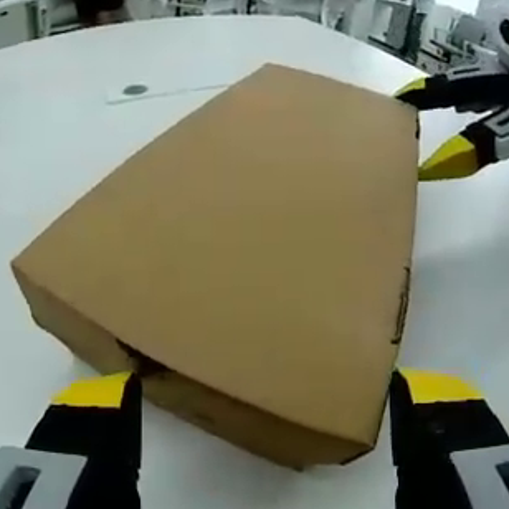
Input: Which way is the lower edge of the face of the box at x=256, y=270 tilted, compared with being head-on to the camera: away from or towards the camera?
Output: Towards
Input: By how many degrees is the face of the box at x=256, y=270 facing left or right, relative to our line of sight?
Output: Right by 9 deg
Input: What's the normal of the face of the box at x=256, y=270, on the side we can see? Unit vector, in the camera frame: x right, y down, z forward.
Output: x=0.11, y=-0.65, z=-0.75
